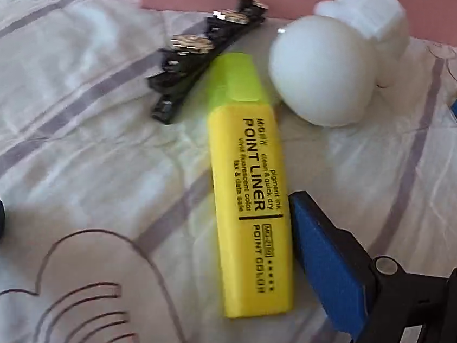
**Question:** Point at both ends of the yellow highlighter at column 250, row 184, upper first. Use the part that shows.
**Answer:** column 230, row 53 and column 257, row 315

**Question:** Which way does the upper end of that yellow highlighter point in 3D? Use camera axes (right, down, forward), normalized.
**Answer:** x=-0.09, y=-0.92, z=0.37

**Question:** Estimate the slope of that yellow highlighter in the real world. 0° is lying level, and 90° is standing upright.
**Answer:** 5 deg

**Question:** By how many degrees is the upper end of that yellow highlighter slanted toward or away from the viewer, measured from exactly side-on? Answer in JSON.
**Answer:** {"direction": "away", "degrees": 23}

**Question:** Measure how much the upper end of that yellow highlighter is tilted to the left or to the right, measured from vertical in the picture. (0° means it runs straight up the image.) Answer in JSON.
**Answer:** {"direction": "left", "degrees": 6}

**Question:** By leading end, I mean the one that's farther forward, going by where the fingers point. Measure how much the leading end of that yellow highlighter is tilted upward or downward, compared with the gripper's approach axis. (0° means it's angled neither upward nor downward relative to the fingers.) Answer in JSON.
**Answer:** {"direction": "up", "degrees": 40}

